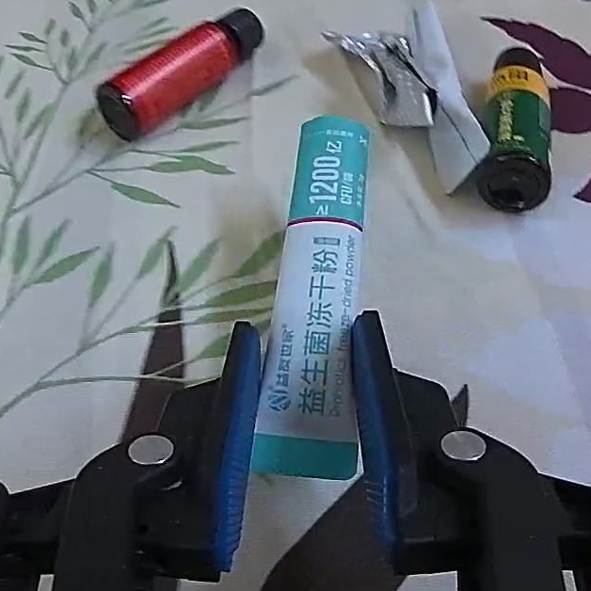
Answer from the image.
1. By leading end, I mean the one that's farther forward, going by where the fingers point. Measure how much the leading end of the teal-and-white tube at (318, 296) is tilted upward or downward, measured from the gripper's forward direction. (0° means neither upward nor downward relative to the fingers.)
44° upward
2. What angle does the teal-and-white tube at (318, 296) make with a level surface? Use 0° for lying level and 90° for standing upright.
12°
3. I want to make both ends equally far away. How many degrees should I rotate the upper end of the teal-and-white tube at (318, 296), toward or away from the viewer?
turn it 23° toward the viewer
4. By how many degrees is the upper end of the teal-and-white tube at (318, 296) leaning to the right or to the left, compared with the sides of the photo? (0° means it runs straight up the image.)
6° to the right
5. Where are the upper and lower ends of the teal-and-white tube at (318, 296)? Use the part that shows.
(335, 116) and (299, 476)
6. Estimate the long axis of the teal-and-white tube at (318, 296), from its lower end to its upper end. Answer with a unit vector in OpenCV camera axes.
(0.11, -0.93, 0.35)
